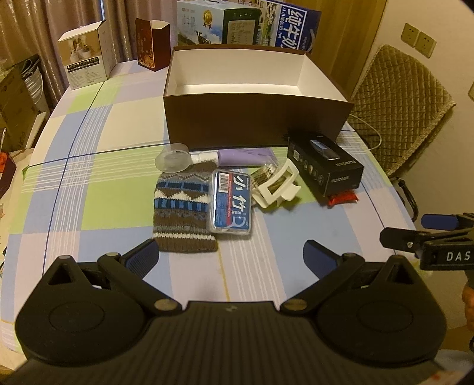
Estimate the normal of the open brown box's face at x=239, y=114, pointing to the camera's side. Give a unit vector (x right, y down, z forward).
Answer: x=0.15, y=0.83, z=-0.53
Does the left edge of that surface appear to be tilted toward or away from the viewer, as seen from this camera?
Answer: Toward the viewer.
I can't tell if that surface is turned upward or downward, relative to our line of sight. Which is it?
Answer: Downward.
